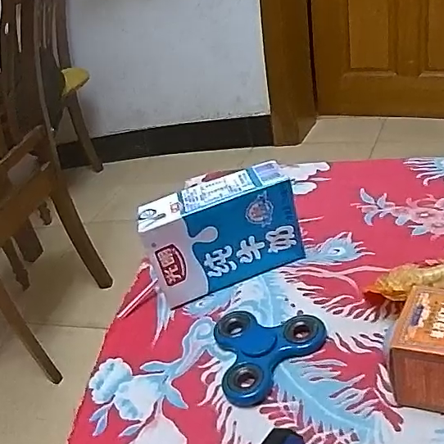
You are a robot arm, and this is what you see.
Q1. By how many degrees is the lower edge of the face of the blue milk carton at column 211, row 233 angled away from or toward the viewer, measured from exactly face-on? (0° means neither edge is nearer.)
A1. away from the viewer by 27°

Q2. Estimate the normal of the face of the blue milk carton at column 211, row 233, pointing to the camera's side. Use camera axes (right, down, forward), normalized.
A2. x=0.18, y=0.44, z=-0.88

